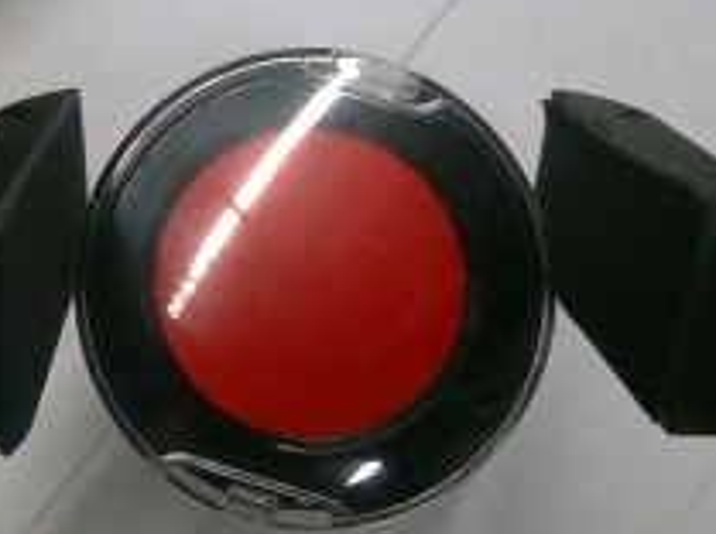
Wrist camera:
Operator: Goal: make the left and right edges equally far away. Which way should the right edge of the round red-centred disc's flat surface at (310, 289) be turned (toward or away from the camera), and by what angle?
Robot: Turn it toward the camera by 4°
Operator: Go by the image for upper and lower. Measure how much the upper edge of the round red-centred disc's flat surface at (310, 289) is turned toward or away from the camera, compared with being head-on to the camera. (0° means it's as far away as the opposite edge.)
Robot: Away by 5°
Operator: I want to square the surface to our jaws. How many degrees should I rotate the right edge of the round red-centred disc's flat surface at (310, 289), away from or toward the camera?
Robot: 0°
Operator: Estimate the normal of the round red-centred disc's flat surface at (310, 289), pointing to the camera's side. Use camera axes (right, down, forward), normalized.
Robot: [0.13, -0.12, -0.98]
